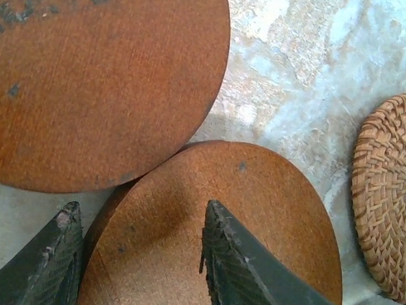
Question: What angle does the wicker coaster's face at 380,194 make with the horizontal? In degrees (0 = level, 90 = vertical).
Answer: 2°

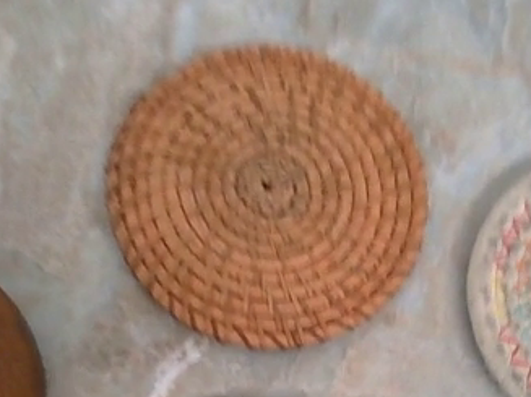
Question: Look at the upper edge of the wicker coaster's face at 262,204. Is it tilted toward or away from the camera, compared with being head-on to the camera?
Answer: Away

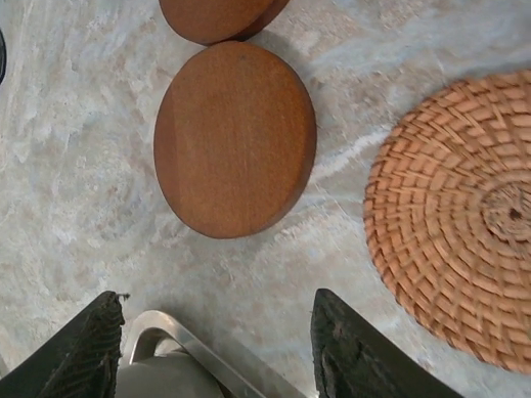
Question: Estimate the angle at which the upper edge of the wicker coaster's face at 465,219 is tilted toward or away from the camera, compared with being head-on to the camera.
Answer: Toward by 5°

